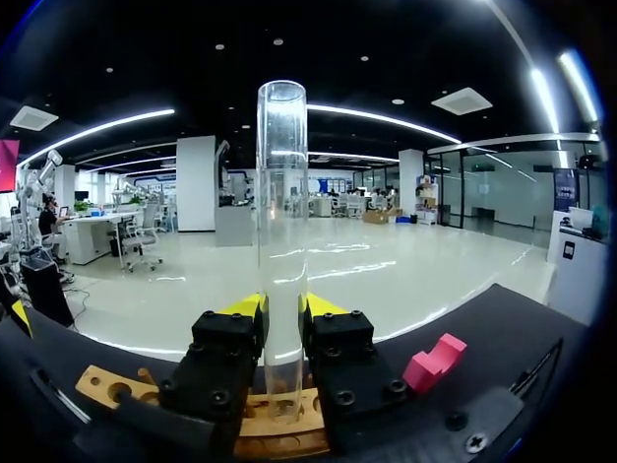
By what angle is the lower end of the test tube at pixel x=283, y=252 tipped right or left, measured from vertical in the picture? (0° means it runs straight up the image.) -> 0 deg
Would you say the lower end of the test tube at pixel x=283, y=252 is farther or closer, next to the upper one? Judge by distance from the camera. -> farther
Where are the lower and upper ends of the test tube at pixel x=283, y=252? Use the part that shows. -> x=285, y=421 and x=285, y=81
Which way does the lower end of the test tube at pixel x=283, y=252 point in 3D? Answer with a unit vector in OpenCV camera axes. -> (-0.01, 1.00, 0.08)
